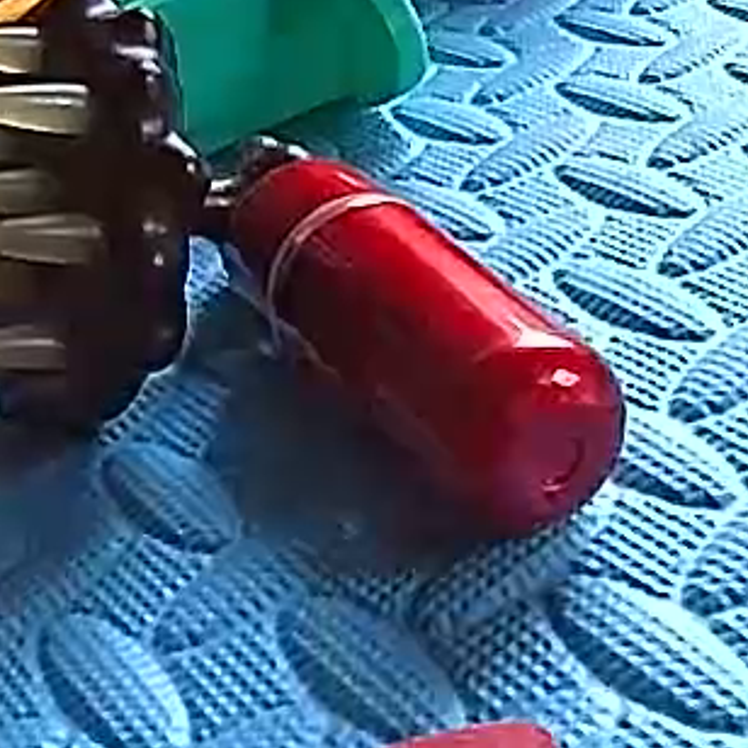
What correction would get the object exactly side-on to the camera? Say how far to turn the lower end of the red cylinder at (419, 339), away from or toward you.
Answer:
turn it away from me by 43°
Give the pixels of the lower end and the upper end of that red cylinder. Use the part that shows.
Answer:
(582, 505) and (254, 174)
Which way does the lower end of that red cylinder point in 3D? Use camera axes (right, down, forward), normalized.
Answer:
x=0.50, y=0.54, z=-0.67
